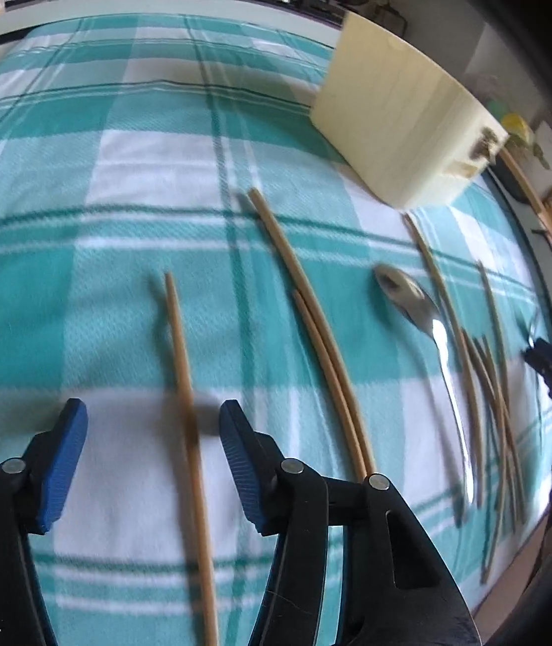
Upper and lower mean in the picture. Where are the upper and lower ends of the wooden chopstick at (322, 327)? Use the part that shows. (248, 190) and (371, 474)
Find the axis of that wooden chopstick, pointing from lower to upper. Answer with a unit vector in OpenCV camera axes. [-0.39, -0.90, 0.21]
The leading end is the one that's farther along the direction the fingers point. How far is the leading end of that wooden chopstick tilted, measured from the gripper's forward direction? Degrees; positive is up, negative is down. 55
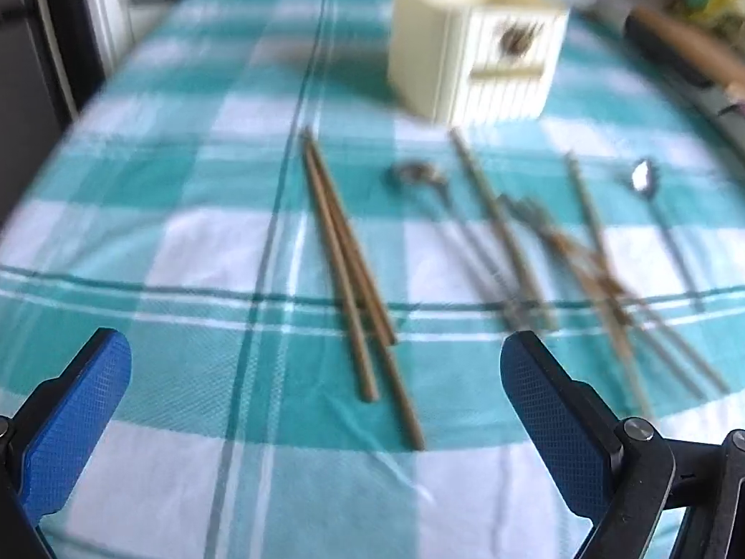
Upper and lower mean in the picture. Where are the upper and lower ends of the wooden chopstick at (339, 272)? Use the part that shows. (305, 141) and (373, 401)
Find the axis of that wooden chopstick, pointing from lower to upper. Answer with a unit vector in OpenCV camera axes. [-0.25, -0.77, 0.58]
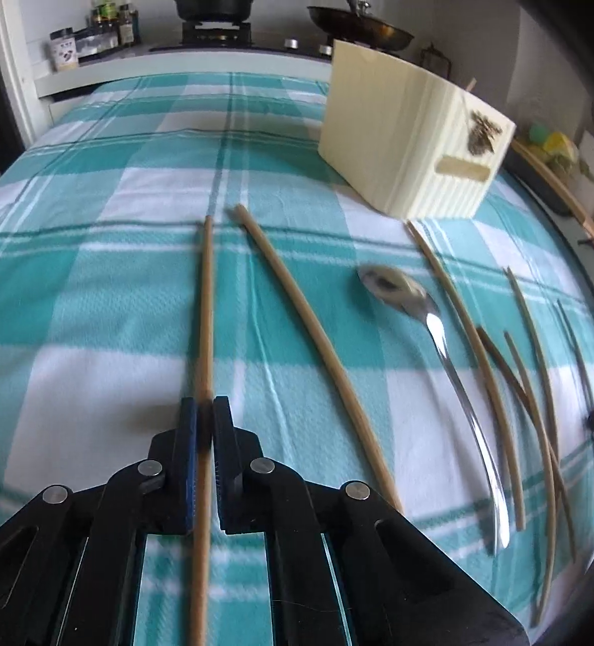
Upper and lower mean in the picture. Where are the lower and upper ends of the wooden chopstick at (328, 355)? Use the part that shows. (397, 514) and (237, 204)
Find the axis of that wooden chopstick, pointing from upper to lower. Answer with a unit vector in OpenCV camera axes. [0.44, 0.80, -0.40]
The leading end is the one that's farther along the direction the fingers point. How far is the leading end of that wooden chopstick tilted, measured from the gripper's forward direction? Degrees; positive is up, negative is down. 43
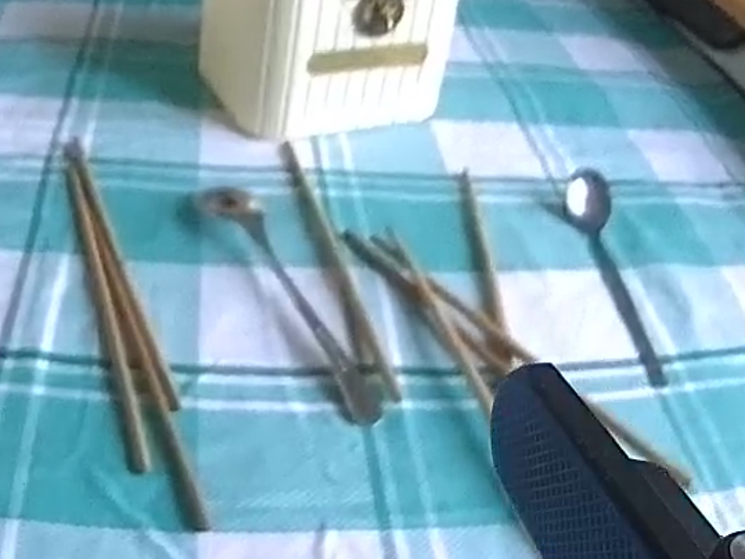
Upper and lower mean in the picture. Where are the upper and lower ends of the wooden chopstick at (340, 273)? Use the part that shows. (285, 142) and (393, 405)
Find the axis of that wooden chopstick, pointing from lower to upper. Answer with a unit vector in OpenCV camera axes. [-0.30, -0.65, 0.70]
